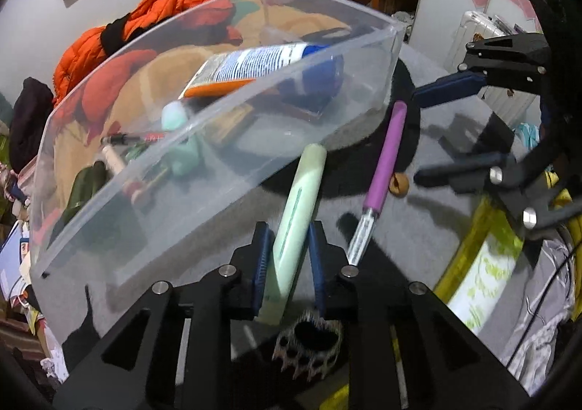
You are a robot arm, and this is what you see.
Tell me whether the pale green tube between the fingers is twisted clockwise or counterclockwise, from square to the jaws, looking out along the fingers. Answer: CW
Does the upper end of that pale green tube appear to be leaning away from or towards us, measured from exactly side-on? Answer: away
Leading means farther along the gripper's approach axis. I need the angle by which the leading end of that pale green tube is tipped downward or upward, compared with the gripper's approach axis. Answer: 49 degrees up
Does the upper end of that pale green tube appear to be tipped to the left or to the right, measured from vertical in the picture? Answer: right
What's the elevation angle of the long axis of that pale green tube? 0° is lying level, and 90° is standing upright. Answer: 2 degrees
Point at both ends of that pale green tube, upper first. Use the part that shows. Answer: x=316, y=143 and x=268, y=325
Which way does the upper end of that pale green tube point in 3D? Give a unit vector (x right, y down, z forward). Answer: (0.25, -0.92, 0.29)
